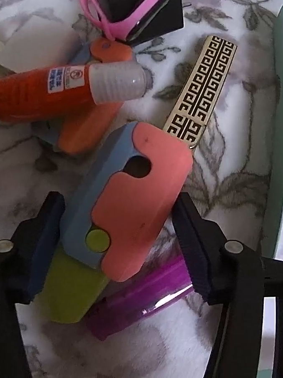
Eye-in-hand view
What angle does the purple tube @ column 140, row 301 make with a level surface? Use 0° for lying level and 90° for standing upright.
1°
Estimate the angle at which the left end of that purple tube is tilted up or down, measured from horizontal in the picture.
28° down
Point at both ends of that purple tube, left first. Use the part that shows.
column 86, row 326 and column 192, row 270
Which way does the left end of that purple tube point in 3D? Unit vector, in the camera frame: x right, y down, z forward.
[-0.85, 0.51, -0.11]
